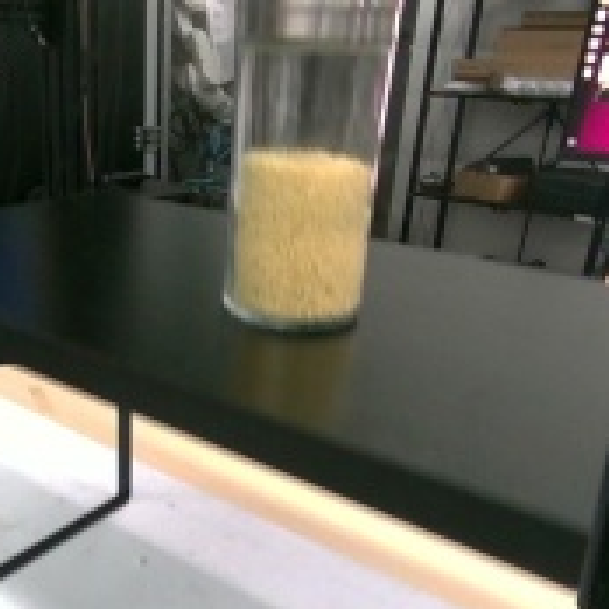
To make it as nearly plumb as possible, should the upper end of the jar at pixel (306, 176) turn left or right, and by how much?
Turn it 1 deg left
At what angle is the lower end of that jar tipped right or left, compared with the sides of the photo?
7 deg left
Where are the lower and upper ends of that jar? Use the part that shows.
(287, 331) and (327, 1)
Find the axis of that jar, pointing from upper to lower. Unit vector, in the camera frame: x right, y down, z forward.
x=-0.11, y=0.95, z=0.29
